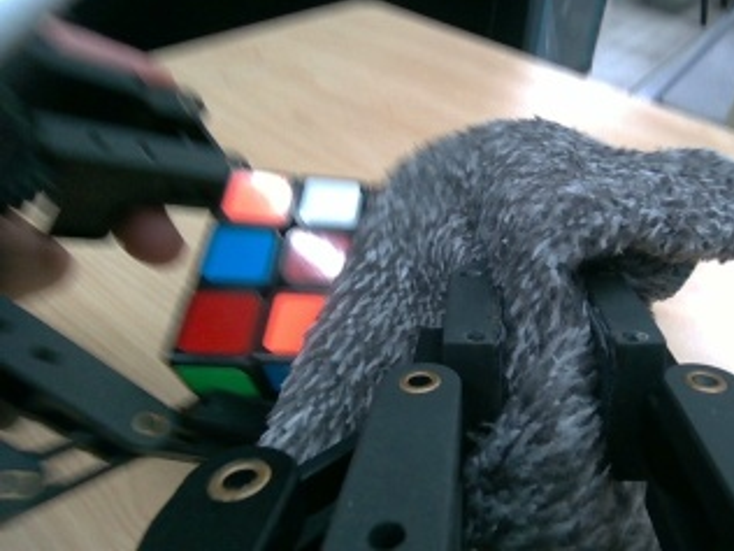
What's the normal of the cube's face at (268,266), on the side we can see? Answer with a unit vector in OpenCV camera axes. x=-0.01, y=-0.54, z=-0.84
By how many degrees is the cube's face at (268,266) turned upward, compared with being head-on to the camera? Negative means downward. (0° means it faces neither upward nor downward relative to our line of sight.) 34
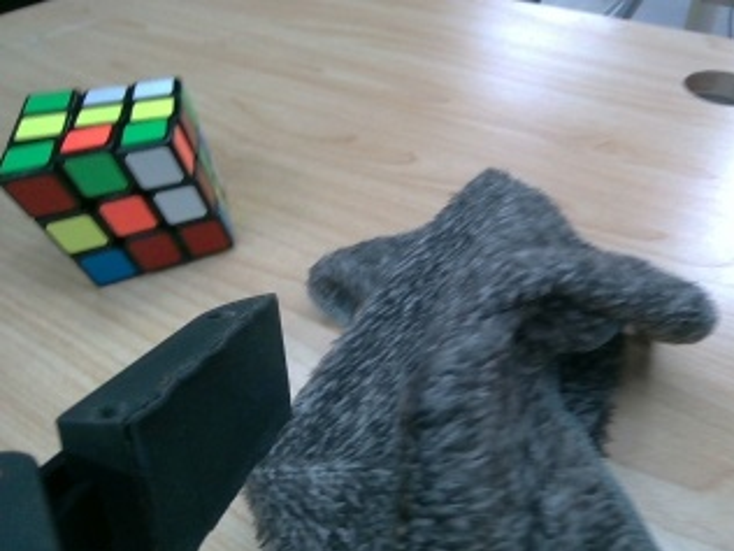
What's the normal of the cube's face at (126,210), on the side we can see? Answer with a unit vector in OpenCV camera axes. x=0.24, y=0.69, z=-0.68
